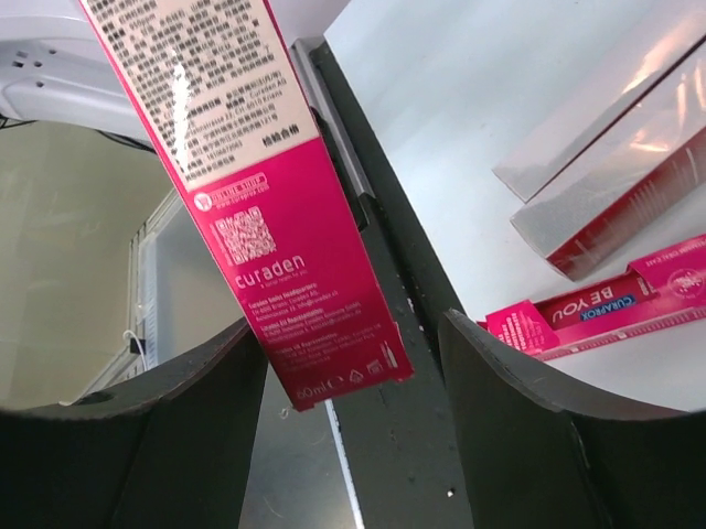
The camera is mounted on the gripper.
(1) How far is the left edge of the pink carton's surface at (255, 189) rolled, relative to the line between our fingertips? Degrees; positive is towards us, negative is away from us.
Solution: 5
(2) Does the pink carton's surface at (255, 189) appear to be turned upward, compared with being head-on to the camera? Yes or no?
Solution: no
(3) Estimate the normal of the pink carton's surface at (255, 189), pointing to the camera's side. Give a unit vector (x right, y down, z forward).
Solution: x=0.08, y=0.35, z=-0.93
